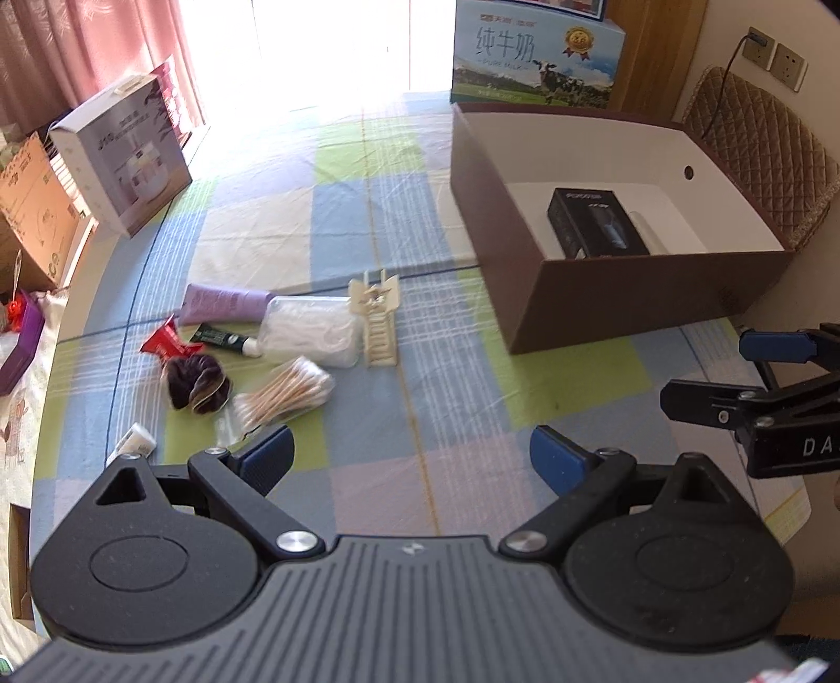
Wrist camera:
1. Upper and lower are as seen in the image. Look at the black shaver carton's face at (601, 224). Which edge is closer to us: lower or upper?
Lower.
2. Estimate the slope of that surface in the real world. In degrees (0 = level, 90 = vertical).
1 degree.
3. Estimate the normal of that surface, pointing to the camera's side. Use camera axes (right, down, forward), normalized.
[0.01, -0.52, -0.85]
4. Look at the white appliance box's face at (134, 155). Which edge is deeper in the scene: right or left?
Right.
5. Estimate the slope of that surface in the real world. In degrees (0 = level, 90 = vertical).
89 degrees.
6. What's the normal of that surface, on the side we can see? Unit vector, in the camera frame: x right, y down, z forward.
[0.90, 0.39, -0.19]
